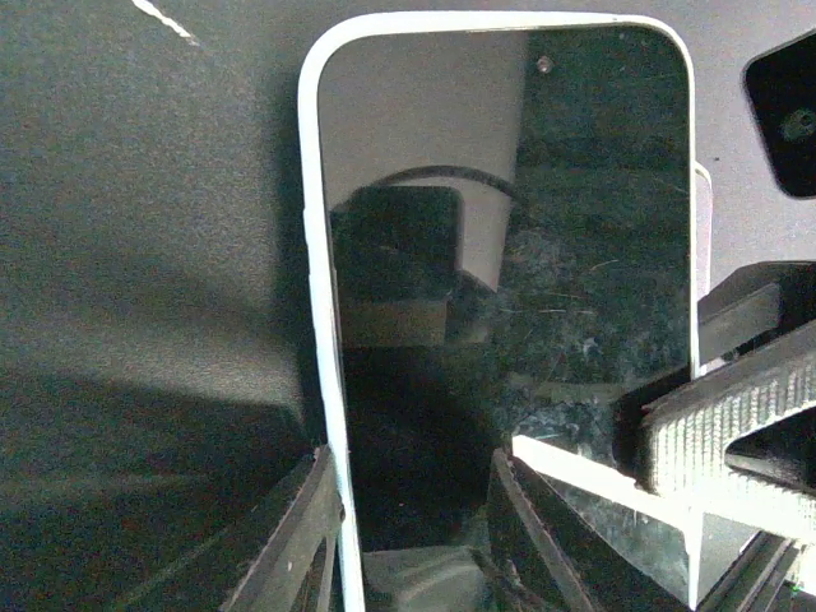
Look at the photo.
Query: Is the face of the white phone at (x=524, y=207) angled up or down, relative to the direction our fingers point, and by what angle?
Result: up by 19 deg
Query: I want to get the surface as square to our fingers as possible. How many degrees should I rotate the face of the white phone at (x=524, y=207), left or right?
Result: turn it left by 15 deg
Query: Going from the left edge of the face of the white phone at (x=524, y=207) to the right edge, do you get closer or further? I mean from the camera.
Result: further
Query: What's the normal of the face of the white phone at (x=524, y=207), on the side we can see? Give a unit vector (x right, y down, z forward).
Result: [0.23, 0.10, -0.97]
